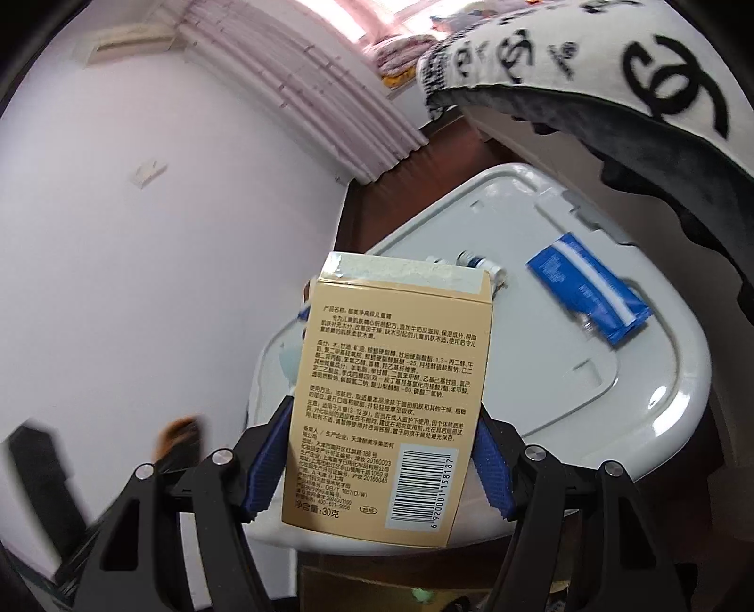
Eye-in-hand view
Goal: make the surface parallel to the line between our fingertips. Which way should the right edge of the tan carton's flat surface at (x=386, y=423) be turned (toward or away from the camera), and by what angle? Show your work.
Normal (right, down, forward): (-0.06, -0.19, -0.98)
Line between the fingertips: (1.00, 0.00, -0.01)
Result: turn it away from the camera by 3 degrees

